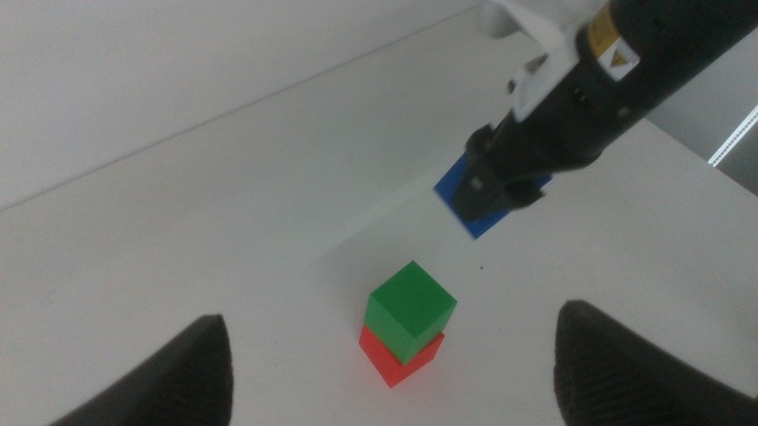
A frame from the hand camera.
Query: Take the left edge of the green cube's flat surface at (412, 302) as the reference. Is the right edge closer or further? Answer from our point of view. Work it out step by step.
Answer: Normal (right, down, forward): (0.09, -0.60, -0.80)
Result: Further.
